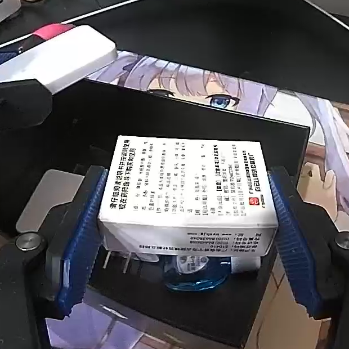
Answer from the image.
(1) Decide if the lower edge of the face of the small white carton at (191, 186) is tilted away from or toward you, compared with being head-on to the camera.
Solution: Toward
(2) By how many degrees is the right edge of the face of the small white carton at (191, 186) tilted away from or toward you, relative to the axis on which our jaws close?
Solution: 3 degrees away
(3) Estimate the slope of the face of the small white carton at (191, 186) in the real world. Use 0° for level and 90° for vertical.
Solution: 9 degrees
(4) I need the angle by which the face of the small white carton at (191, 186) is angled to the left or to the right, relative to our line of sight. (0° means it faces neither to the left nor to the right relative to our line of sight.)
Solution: 4 degrees right
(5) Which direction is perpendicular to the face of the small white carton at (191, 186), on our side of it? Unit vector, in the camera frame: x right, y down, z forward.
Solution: [0.03, -0.65, -0.76]
